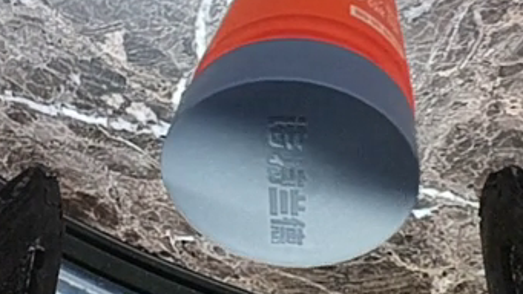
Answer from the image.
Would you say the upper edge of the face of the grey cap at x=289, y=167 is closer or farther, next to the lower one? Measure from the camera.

Closer

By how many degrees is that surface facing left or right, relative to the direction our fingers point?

Left by 7 degrees

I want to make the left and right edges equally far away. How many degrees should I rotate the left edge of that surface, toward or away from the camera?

Turn it toward the camera by 7 degrees

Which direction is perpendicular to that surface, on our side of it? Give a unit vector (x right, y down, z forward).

(-0.13, 0.60, -0.79)

